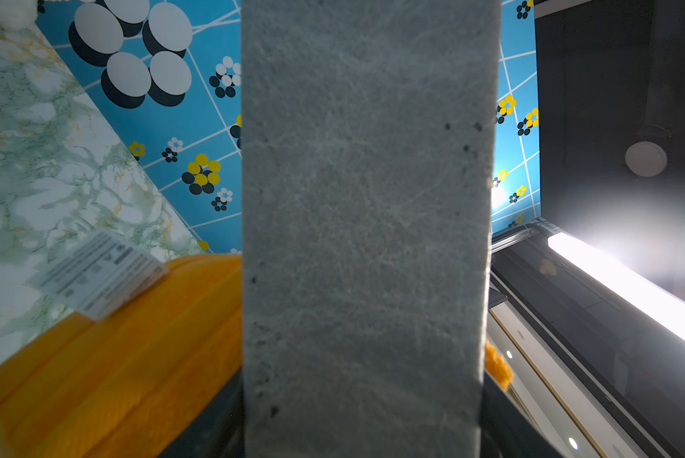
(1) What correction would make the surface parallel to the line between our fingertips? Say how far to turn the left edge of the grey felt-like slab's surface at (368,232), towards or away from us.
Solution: Turn it 2 deg towards us.
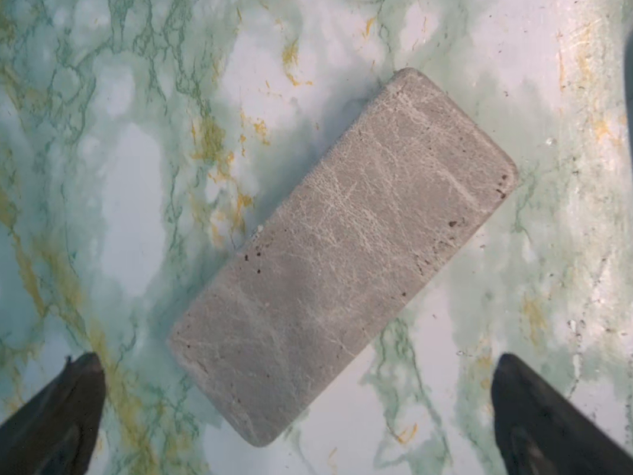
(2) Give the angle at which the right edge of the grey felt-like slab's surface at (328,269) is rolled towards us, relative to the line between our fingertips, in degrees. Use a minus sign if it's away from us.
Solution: 8
